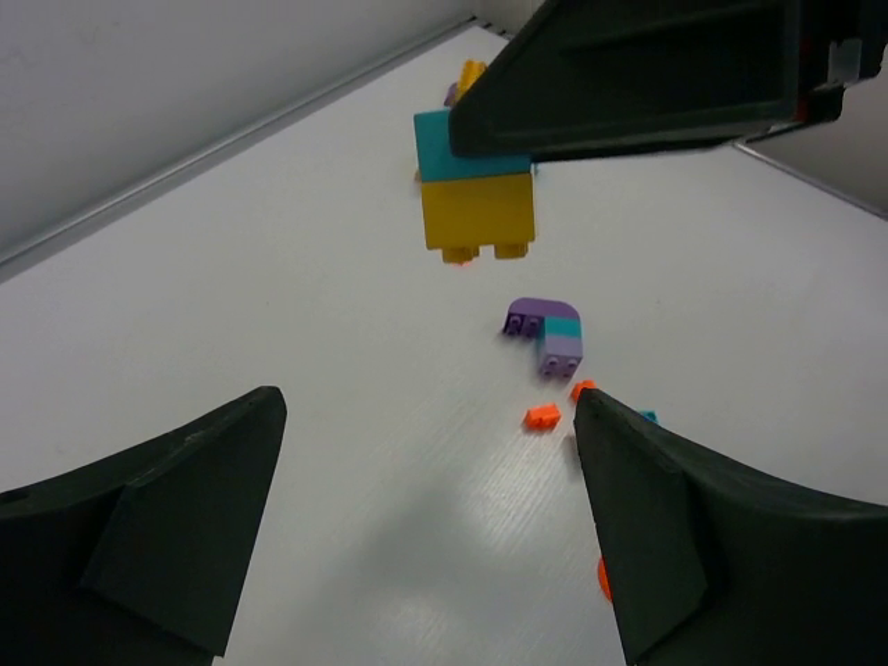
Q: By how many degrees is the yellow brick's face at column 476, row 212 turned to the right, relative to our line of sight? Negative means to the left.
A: -11
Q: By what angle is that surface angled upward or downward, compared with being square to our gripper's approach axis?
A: 38° up
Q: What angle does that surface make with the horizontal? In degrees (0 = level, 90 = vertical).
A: 51°
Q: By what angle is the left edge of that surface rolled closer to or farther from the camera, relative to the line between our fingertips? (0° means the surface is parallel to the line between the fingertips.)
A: 14° farther
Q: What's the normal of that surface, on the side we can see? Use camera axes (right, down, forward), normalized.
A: (-0.25, 0.20, -0.95)
